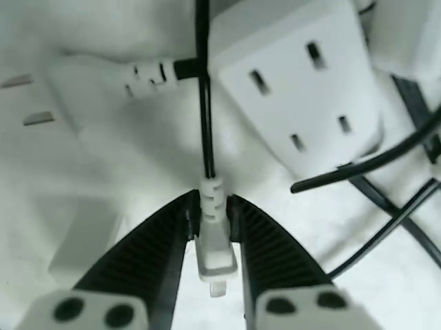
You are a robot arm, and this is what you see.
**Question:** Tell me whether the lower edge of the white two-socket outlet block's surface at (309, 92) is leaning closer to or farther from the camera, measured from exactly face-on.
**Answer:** farther

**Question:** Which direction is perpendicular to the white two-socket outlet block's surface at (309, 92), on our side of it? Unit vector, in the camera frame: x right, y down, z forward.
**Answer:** x=-0.01, y=0.73, z=-0.69

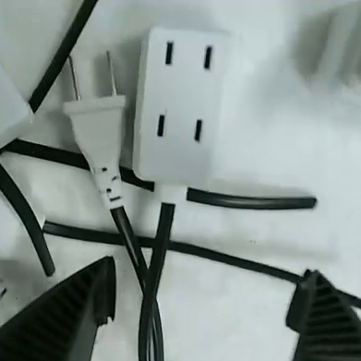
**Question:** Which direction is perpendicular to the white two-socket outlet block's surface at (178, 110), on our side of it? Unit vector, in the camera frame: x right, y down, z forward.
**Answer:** x=0.08, y=0.21, z=-0.97

